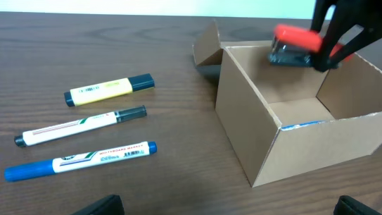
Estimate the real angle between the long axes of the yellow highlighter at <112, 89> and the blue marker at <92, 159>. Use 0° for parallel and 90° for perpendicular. 12 deg
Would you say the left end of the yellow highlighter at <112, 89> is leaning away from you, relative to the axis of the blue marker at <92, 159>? No
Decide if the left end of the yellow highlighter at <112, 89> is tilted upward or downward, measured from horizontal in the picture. Downward
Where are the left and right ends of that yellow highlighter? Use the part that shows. <65, 100> and <153, 79>
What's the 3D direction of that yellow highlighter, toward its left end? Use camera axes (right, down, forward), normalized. [-0.90, 0.29, -0.33]
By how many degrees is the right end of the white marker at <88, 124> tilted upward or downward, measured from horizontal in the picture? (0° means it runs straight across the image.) 14 deg upward
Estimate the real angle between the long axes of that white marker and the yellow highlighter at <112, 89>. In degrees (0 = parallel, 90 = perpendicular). 3 deg
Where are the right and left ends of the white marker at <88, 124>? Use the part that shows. <145, 110> and <15, 142>
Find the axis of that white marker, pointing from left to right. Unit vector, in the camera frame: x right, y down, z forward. [0.92, -0.24, 0.32]
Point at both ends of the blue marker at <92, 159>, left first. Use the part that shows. <4, 176> and <156, 147>
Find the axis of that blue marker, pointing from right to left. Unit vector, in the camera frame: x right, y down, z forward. [-0.97, 0.15, -0.20]
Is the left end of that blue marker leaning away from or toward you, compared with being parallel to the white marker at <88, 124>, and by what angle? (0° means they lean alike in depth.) 6 deg away from me
